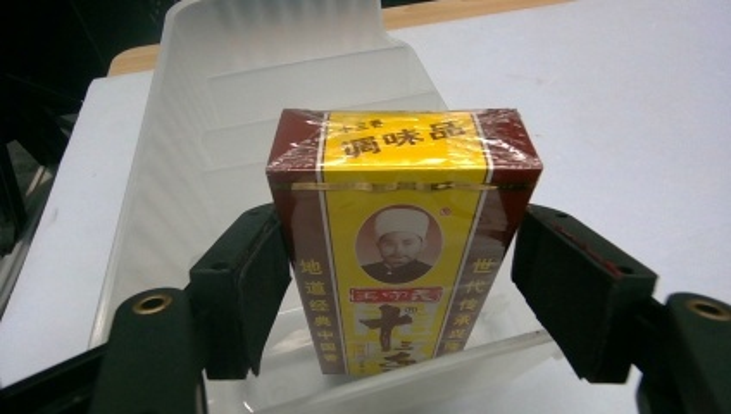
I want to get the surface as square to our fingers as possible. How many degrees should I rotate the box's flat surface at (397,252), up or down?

turn it 24° up

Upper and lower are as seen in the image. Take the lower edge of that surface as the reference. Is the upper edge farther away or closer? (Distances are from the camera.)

closer

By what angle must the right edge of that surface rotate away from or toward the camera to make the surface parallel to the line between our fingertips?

0°

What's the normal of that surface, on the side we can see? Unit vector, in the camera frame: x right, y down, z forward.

(0.00, 0.66, -0.75)

